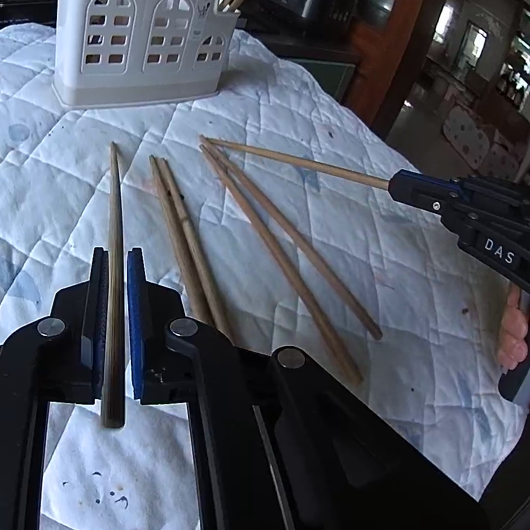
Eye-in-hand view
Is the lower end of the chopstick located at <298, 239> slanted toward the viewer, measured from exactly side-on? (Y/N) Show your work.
Ends: lower <380, 338>; upper <207, 143>
Axis, upper to lower (right, down, forward): x=0.63, y=0.75, z=-0.21
Result: Y

